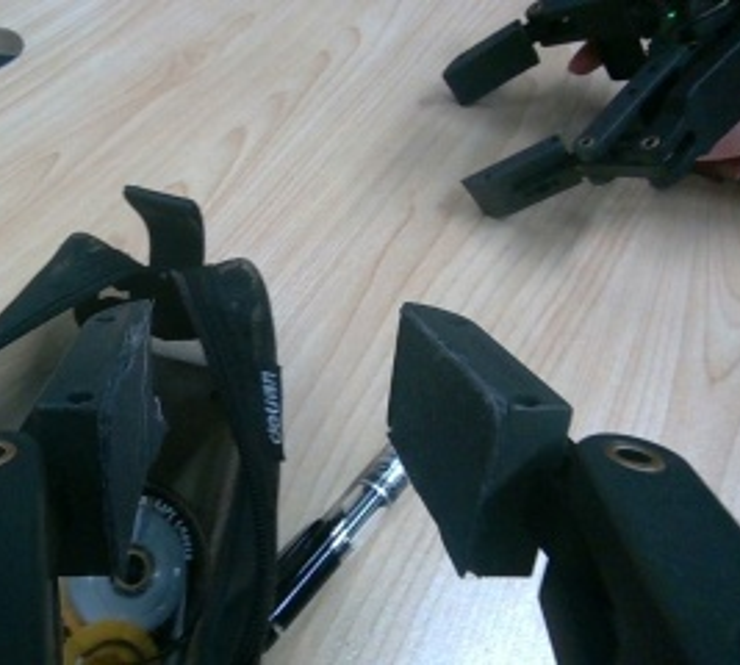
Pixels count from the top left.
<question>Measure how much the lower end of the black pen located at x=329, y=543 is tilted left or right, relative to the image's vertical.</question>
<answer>39° left.</answer>
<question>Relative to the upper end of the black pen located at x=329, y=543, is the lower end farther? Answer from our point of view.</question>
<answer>Nope.</answer>
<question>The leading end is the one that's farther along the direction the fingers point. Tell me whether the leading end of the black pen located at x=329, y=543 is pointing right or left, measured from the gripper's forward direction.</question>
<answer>Right.</answer>
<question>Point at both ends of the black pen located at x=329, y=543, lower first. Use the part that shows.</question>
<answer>x=255, y=634 and x=400, y=456</answer>
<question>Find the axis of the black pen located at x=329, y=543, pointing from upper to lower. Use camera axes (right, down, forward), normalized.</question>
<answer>x=-0.56, y=0.61, z=-0.56</answer>
